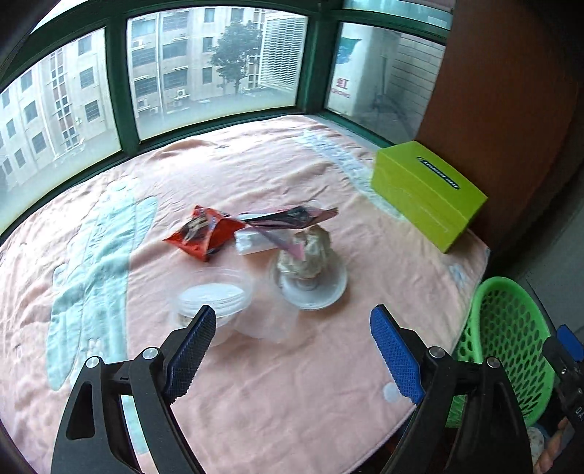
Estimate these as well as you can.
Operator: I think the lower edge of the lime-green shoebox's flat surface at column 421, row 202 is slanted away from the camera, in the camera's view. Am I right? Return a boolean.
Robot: true
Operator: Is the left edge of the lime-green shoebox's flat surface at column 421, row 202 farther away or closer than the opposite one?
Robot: farther away
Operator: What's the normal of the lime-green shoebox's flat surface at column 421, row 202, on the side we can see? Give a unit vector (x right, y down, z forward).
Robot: [-0.85, 0.41, -0.34]
